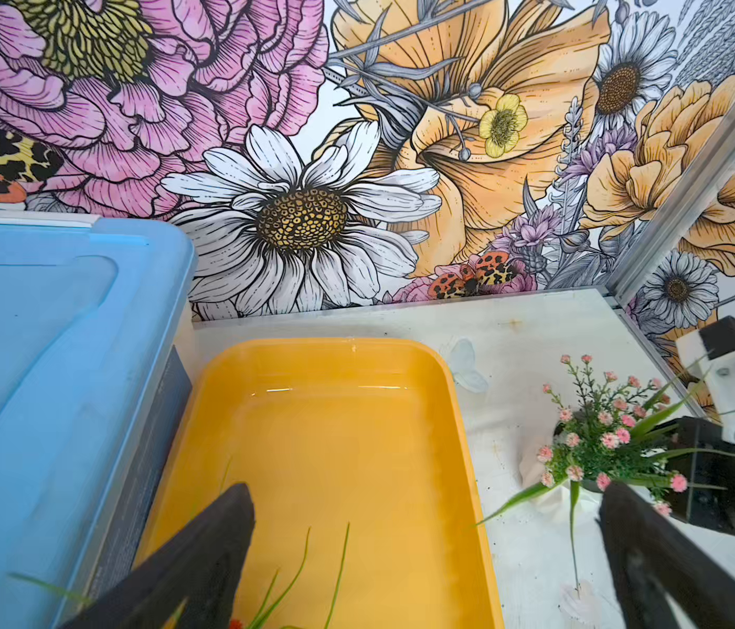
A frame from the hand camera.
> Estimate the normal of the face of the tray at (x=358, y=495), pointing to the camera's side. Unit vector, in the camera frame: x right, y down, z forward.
(0.05, -0.64, -0.77)
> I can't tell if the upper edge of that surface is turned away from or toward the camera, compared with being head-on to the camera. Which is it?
Away.
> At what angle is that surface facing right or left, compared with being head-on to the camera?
1° right.
